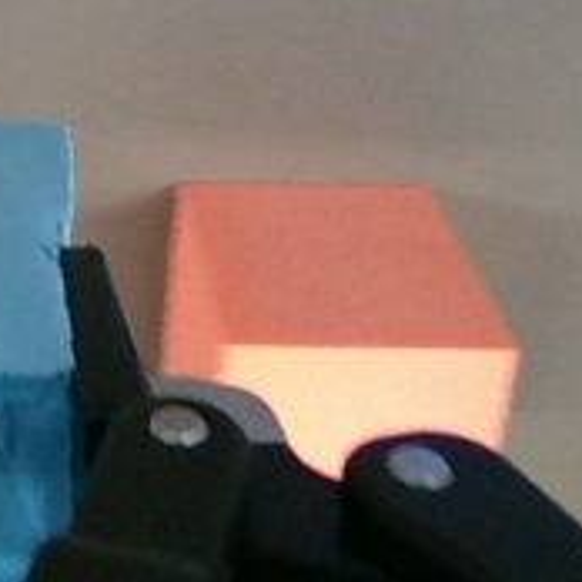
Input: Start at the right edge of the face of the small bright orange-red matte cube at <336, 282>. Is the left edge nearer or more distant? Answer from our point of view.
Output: nearer
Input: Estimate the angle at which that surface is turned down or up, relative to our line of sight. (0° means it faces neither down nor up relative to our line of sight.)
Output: 52 degrees up
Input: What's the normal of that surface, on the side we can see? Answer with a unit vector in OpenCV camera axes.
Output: (0.11, -0.77, -0.62)
